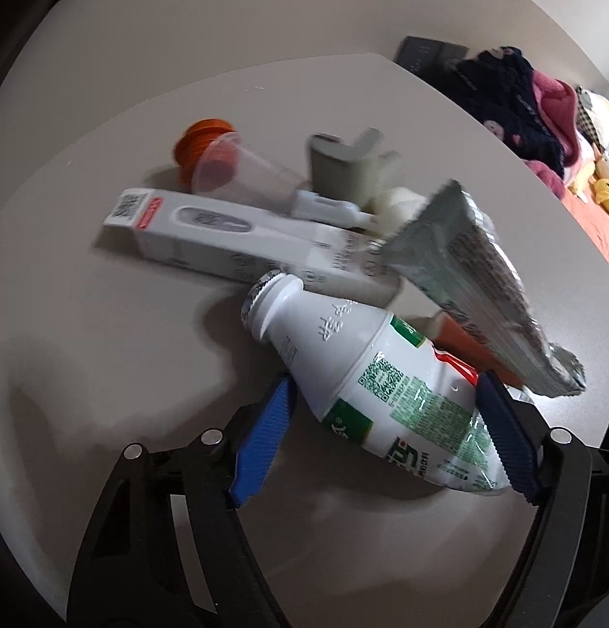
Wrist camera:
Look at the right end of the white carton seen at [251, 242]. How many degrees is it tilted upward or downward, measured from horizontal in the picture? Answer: 13 degrees down.
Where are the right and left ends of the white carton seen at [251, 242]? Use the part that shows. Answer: [401, 280] and [106, 212]
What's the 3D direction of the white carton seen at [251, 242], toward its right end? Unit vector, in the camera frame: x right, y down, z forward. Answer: [0.97, 0.23, -0.06]
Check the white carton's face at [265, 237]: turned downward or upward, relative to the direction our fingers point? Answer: Up.
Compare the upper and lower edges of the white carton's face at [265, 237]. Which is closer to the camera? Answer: Lower.
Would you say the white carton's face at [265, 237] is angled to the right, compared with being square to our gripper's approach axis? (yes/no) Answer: Yes.
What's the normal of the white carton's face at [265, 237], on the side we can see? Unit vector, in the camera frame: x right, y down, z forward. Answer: [0.05, -0.37, -0.93]
